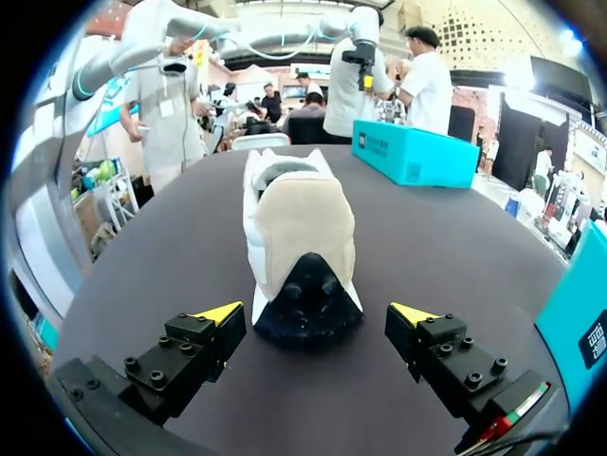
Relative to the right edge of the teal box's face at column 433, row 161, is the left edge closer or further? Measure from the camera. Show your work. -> Normal (right, down, forward): (0.12, 0.54, -0.83)
Result: Closer.
